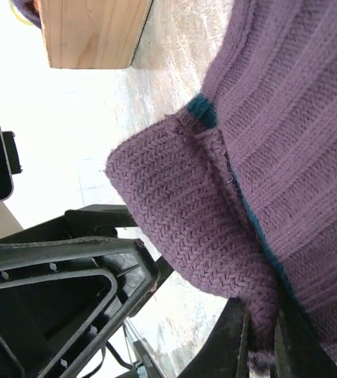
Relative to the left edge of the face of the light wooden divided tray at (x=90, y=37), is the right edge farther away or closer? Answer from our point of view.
Farther away.
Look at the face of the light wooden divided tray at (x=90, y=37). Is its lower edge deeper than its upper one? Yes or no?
Yes.
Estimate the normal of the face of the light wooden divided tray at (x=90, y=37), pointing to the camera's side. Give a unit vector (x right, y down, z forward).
[0.23, 0.97, -0.07]
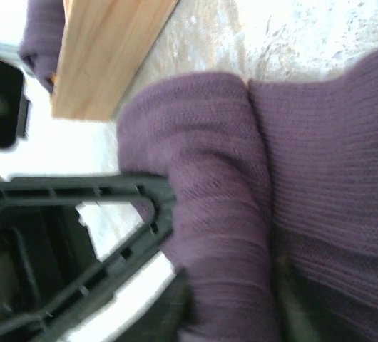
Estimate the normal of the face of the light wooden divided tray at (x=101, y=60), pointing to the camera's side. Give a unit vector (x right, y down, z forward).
[0.18, 0.95, -0.23]
